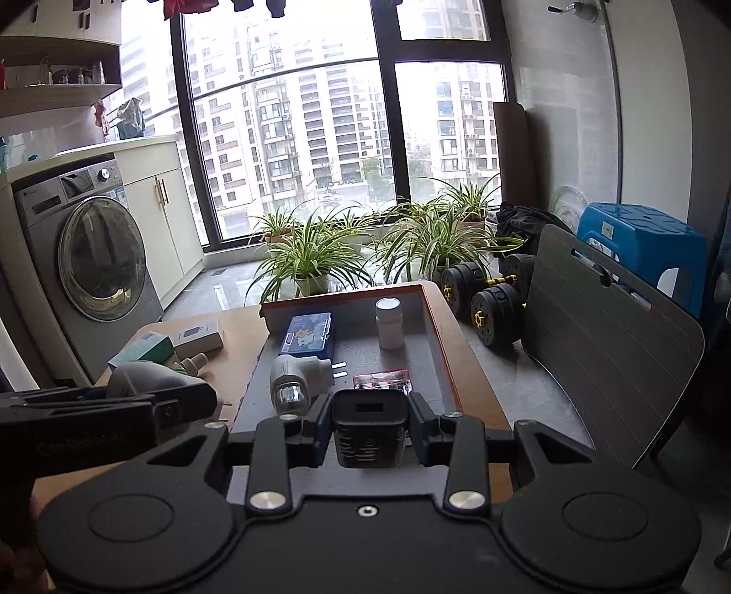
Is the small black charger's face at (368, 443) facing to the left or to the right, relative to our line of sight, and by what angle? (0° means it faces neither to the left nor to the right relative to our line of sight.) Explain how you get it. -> Normal (right, down, forward): x=0.00, y=0.28, z=-0.96
Result: 0°
